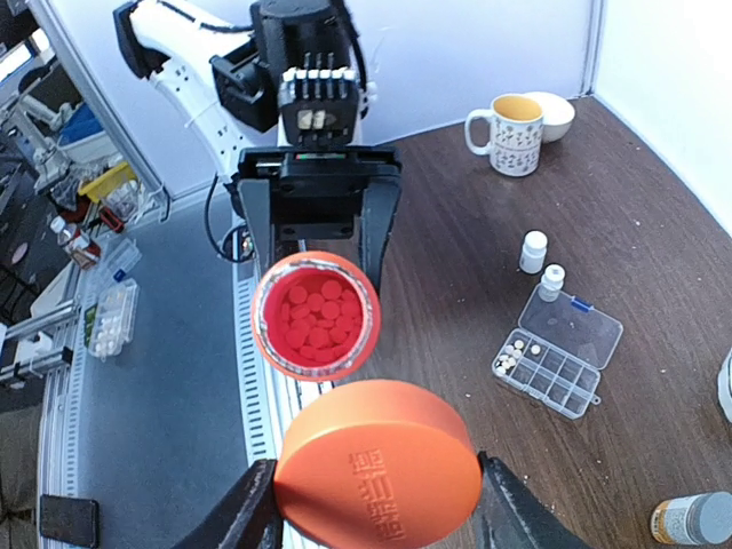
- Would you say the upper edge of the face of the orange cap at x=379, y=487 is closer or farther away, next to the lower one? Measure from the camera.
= Closer
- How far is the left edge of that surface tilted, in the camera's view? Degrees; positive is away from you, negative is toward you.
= -5
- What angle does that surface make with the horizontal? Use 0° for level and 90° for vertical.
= 47°
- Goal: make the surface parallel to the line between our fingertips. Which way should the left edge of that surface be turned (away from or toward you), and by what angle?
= Turn it 3° away from me
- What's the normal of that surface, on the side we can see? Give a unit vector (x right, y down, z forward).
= [0.04, 0.19, -0.98]
